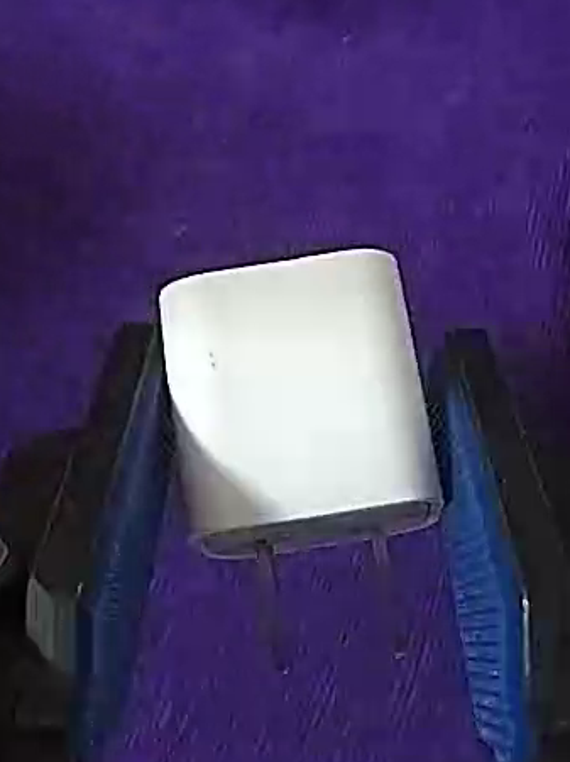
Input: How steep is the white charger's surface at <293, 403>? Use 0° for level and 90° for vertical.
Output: 7°.
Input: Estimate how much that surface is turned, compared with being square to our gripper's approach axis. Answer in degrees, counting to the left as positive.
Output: 9
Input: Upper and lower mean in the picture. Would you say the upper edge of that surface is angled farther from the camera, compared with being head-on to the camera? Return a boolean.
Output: True
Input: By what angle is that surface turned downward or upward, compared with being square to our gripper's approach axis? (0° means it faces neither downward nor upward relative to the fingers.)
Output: Up by 44°.
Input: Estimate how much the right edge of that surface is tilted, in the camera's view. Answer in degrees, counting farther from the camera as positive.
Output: -7
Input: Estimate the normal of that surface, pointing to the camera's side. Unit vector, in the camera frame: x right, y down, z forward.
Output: x=-0.13, y=-0.22, z=-0.97
